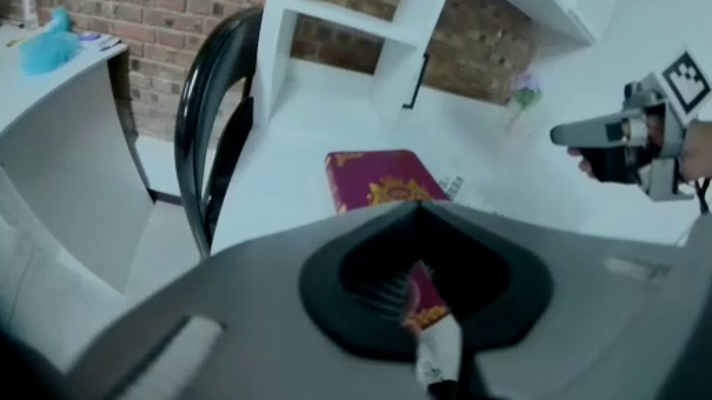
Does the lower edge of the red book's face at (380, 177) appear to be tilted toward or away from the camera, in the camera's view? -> Toward.
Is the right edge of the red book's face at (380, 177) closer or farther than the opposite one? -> Farther.
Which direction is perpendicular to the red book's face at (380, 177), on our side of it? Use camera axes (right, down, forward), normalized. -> x=0.20, y=-0.59, z=-0.78
